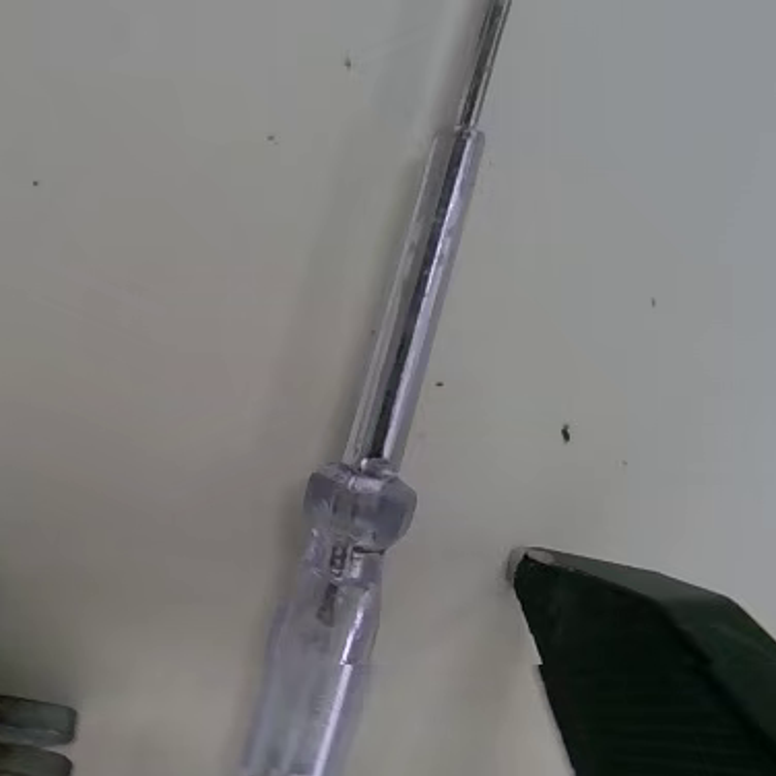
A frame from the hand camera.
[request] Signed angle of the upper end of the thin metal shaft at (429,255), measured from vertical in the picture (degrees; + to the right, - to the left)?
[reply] 16
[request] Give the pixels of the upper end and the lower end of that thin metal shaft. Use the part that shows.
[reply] (503,0) and (368,468)
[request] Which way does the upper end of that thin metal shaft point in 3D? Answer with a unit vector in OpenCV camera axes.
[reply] [0.26, -0.97, -0.01]
